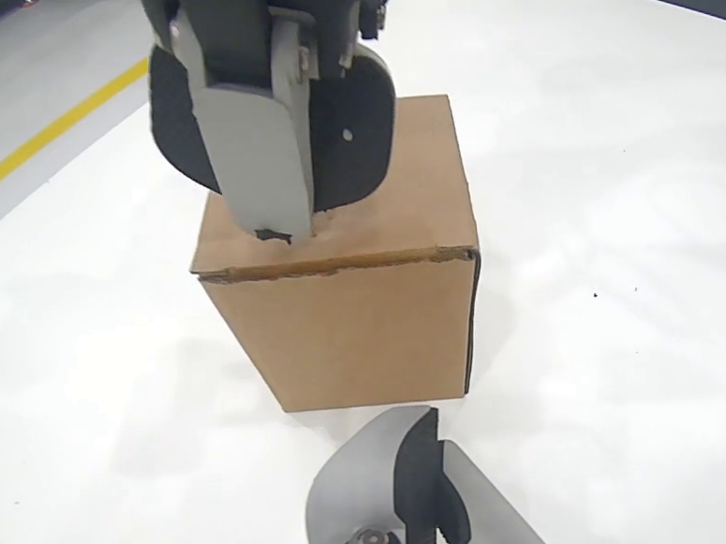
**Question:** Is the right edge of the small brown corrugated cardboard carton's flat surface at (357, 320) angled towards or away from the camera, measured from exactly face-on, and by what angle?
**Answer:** 0 degrees

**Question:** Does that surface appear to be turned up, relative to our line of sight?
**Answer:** no

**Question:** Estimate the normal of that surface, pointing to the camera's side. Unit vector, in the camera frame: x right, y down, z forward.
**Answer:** (0.01, 0.67, -0.74)

